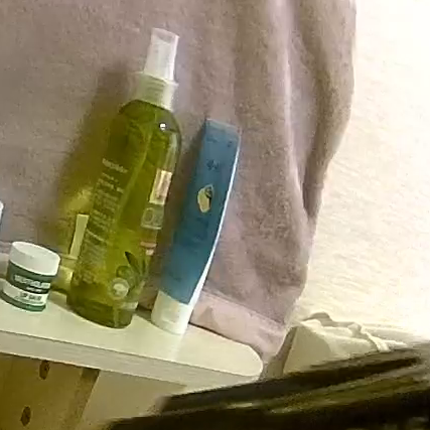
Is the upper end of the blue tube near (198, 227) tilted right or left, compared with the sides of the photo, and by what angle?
right by 17 degrees
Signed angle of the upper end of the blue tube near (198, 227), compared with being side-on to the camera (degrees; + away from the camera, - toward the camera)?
-2
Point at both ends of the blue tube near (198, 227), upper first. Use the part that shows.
(226, 124) and (162, 328)
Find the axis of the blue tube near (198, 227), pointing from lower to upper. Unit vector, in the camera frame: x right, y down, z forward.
[0.35, -0.94, -0.01]
